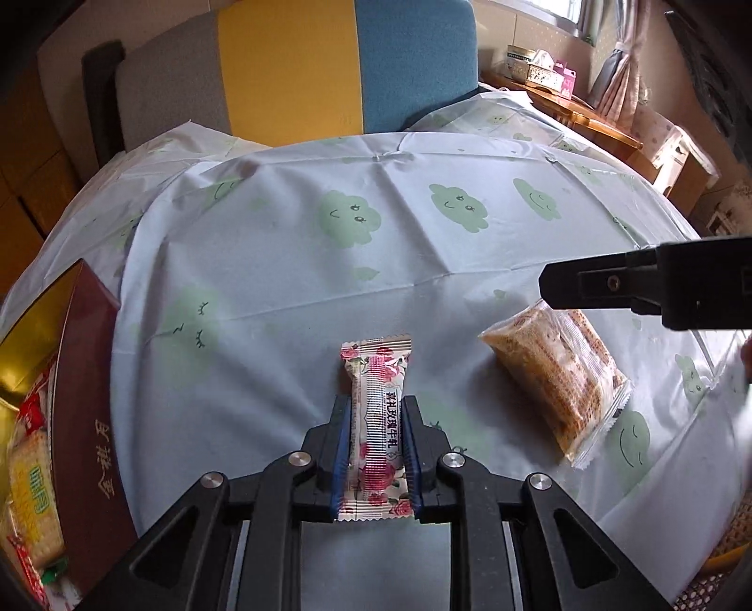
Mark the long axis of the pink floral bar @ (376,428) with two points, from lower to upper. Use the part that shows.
(377,521) and (375,335)
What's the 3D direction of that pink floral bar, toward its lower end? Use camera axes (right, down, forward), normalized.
x=0.01, y=0.79, z=-0.61
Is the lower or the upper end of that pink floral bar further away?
upper
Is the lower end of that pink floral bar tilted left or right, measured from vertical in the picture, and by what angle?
1° right
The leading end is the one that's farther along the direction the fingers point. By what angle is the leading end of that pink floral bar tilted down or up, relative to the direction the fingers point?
42° up
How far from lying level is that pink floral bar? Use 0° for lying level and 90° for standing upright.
1°
